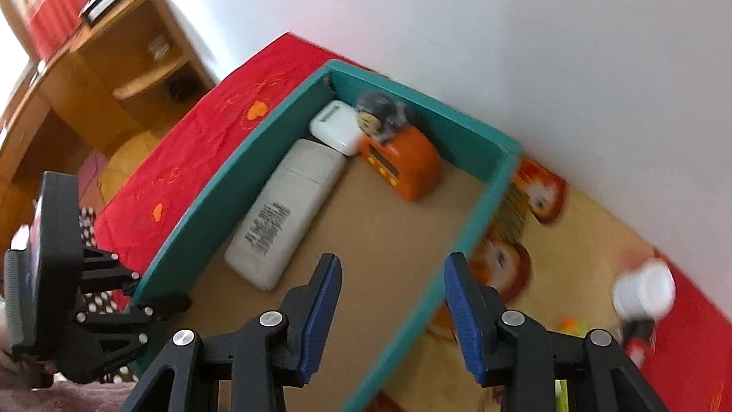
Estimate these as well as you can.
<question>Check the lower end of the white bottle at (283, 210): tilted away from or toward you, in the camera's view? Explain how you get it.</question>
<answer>Ends: lower (244, 278); upper (326, 143)
Axis, upper to lower (right, down, forward): x=-0.46, y=0.84, z=-0.29
Result: Toward</answer>
